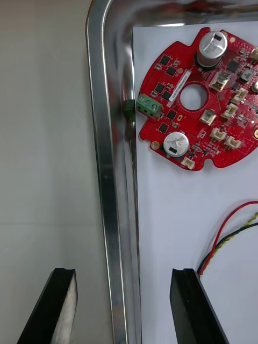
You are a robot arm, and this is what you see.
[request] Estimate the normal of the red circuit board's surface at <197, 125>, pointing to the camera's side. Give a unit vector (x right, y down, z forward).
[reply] (-0.19, 0.10, -0.98)
